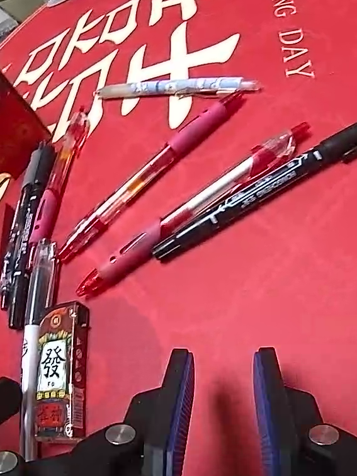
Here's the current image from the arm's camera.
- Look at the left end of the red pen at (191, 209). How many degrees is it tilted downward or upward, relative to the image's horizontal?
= 36° down
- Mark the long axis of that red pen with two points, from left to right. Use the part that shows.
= (78, 296) and (309, 127)
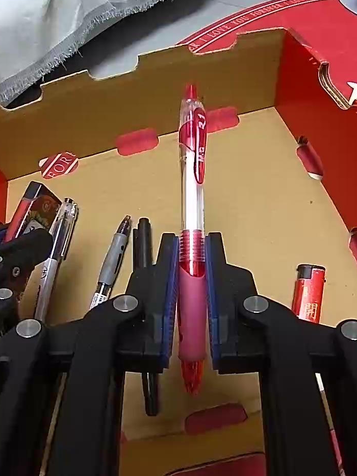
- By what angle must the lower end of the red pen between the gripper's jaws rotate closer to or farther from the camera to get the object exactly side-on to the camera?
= turn it 15° farther from the camera
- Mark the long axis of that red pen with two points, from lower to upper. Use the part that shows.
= (193, 394) and (191, 84)
